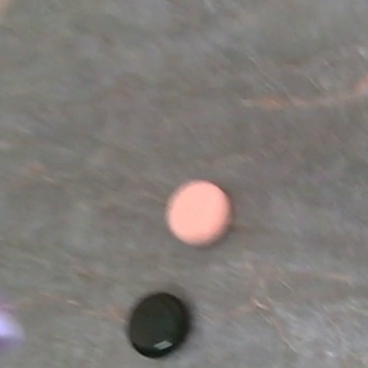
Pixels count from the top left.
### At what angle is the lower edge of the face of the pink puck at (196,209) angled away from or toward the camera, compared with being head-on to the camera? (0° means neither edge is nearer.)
24° toward

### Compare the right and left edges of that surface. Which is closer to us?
right

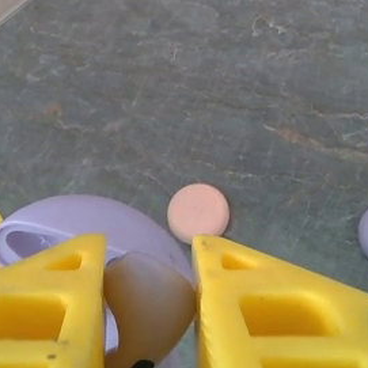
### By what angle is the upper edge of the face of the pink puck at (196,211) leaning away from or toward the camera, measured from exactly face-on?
26° away

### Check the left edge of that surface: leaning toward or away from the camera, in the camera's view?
away

